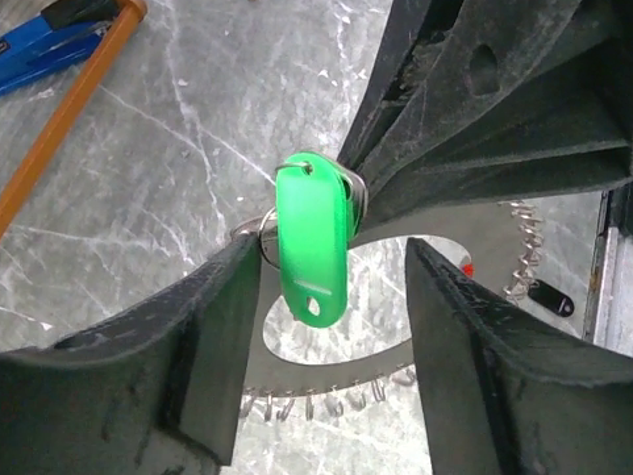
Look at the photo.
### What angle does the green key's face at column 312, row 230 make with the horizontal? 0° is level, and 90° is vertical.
50 degrees.

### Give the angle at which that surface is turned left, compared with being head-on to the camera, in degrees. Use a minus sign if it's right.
35

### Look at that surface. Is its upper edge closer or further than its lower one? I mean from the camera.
Closer.

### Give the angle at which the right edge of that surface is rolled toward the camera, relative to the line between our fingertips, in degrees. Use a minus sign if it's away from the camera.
30

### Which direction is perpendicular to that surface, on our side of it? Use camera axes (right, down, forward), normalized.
x=-0.55, y=0.28, z=-0.79

